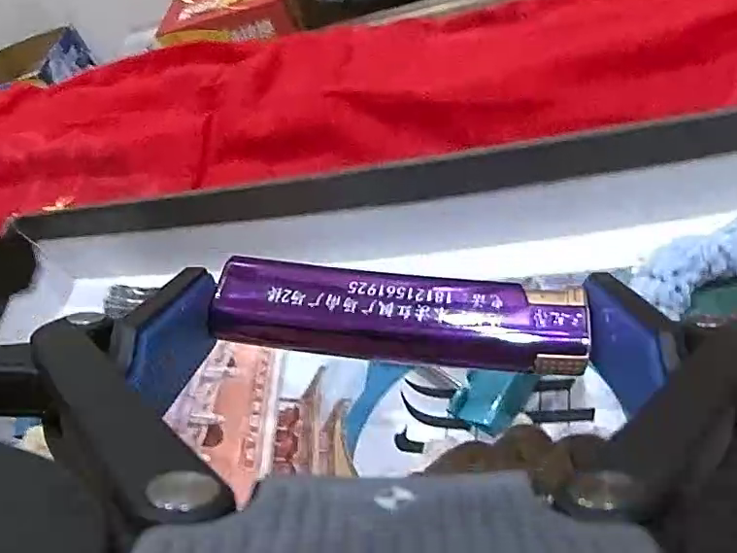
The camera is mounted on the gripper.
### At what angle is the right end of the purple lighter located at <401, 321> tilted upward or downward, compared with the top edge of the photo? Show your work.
Ends: right <590, 338>; left <212, 293>
Result: 7° downward.

